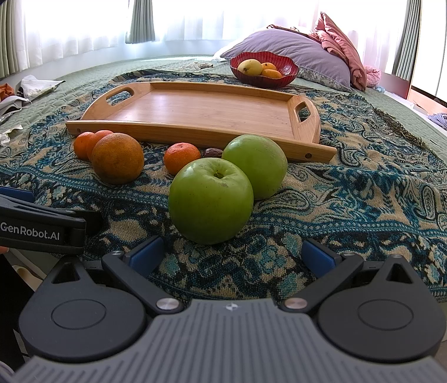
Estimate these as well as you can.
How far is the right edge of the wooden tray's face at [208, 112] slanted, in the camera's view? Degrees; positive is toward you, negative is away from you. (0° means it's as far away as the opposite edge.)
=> -4
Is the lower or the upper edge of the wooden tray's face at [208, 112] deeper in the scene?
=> Upper.
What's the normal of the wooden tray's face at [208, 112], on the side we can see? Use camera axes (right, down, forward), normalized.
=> (0.05, -0.78, -0.62)
